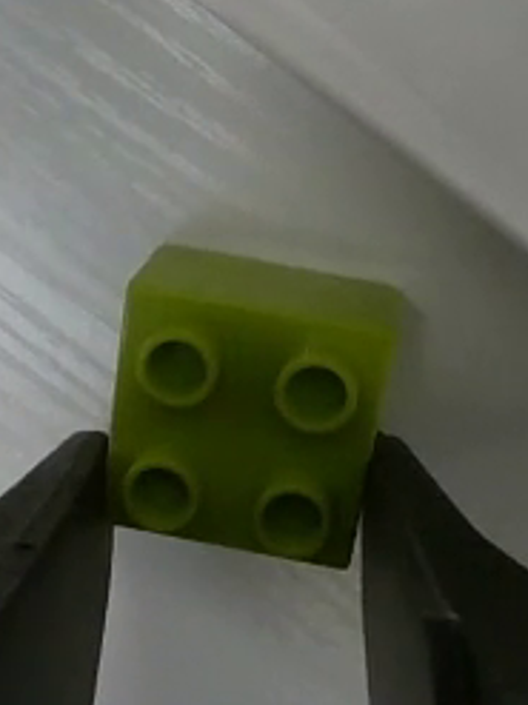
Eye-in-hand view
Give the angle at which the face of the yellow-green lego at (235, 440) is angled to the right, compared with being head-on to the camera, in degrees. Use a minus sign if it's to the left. -8
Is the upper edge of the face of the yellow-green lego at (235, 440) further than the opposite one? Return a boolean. false
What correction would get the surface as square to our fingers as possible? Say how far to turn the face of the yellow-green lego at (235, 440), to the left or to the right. turn it 6° right
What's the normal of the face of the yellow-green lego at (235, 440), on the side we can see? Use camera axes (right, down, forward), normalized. [-0.10, 0.32, -0.94]
